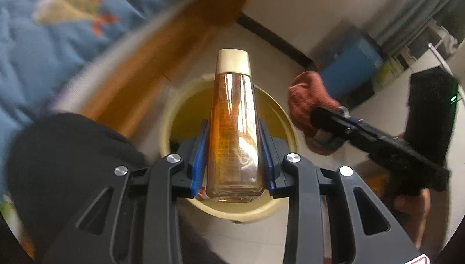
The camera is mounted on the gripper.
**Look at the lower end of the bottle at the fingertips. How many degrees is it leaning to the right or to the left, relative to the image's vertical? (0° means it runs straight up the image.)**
1° to the right

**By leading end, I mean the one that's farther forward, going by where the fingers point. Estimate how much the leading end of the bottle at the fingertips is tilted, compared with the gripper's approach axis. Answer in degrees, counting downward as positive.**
-30

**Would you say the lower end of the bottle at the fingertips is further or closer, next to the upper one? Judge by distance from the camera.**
closer

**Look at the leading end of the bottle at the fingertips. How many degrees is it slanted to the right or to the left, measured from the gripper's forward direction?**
0°

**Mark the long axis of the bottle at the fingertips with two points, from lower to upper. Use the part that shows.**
x=234, y=202 and x=232, y=49

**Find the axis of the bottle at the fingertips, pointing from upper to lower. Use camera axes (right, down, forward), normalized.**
x=0.01, y=0.88, z=-0.47

